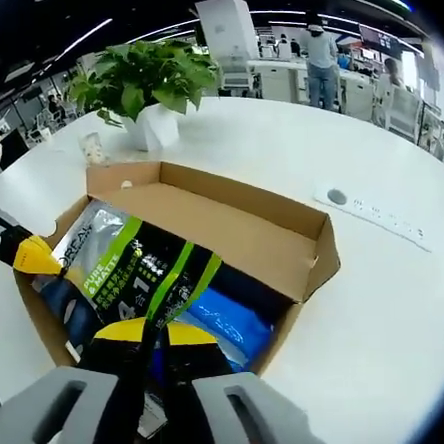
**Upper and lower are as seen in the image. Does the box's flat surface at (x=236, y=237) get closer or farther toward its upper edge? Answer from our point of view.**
farther

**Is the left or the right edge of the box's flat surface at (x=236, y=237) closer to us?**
left

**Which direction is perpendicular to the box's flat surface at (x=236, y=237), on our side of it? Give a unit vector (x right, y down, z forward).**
x=0.21, y=-0.92, z=-0.34

